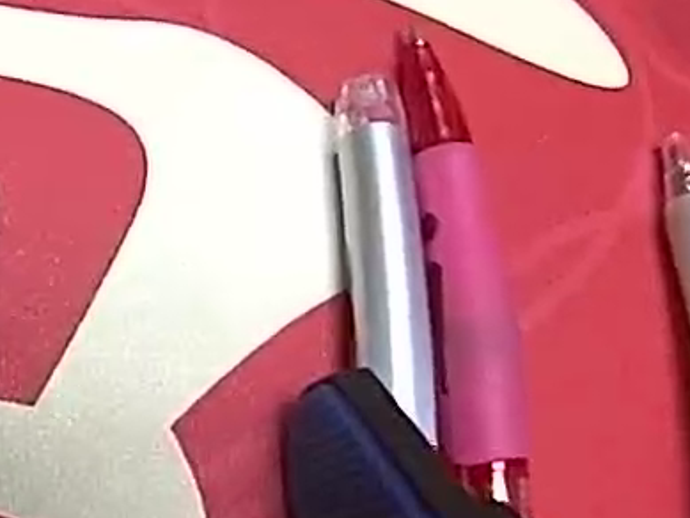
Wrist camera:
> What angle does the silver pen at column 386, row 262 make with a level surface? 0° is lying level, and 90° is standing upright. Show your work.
Ends: upper column 356, row 78; lower column 407, row 446
Axis, lower to upper (right, down, forward): [-0.13, -0.92, 0.36]
Up: [0.42, -0.31, -0.85]
Result: 4 degrees.
